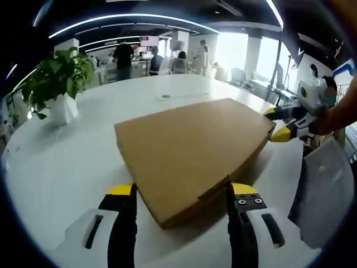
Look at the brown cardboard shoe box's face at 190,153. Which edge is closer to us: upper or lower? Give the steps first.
Normal (right, down, forward): [0.05, -0.80, -0.60]
Result: the lower edge
